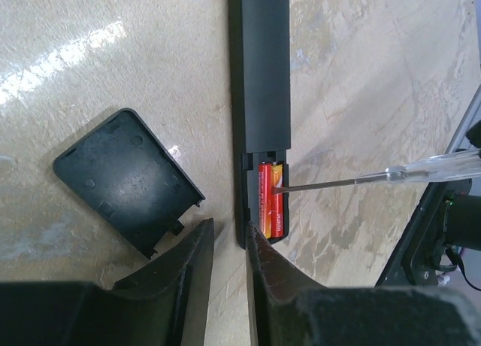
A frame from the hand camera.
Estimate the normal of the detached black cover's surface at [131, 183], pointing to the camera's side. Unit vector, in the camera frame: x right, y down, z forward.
[0.63, 0.08, -0.77]
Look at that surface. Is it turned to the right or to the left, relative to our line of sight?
right
